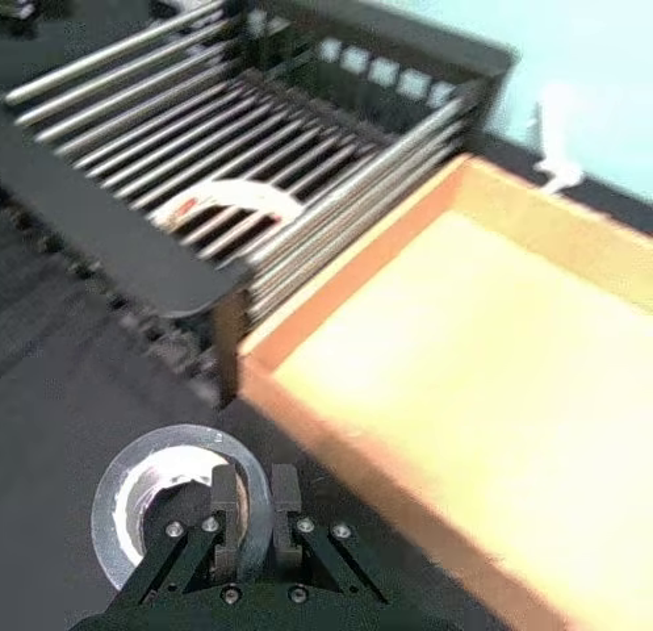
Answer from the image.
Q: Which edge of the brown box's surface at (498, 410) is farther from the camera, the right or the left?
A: right
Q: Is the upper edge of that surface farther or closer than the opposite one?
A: farther
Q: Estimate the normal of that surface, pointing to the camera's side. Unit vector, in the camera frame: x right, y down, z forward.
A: x=0.12, y=-0.62, z=-0.78
